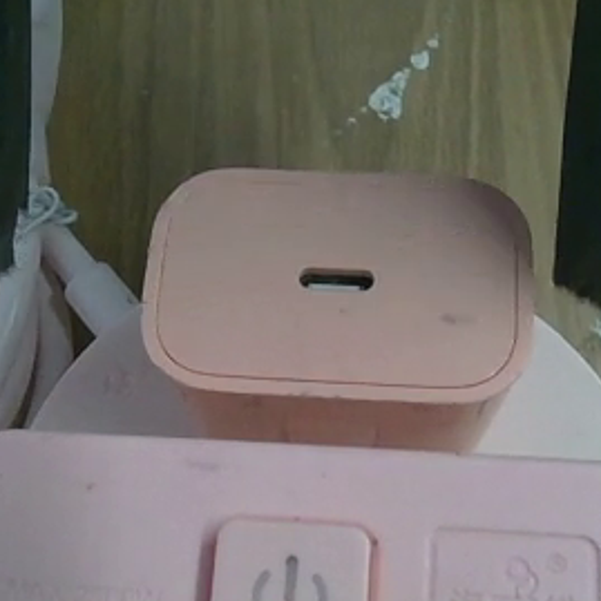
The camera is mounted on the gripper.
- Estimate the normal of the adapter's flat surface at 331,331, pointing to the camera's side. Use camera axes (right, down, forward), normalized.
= x=-0.02, y=-0.41, z=-0.91
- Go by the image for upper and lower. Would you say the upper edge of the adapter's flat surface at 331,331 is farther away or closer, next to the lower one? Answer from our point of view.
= farther away
